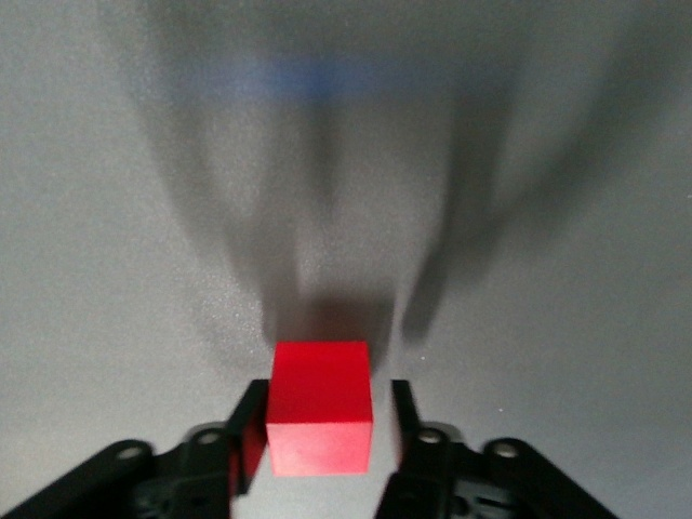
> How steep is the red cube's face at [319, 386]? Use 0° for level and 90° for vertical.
89 deg
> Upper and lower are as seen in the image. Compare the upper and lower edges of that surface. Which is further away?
upper
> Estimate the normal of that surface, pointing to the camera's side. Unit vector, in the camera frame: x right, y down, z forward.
(0.03, -0.79, -0.61)
